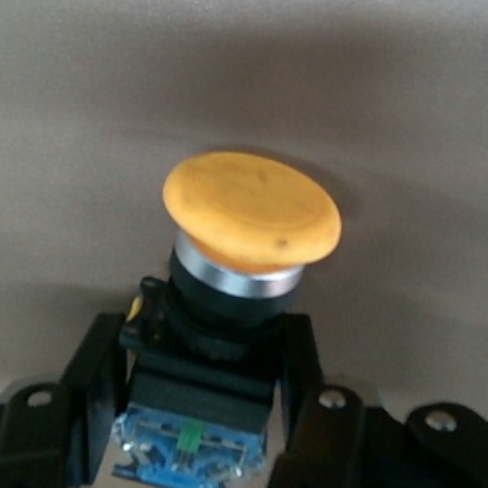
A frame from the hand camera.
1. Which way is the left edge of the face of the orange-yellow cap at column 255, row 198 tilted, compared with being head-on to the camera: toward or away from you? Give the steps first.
Normal (right, down, forward): [0.16, -0.74, -0.65]
Result: Toward
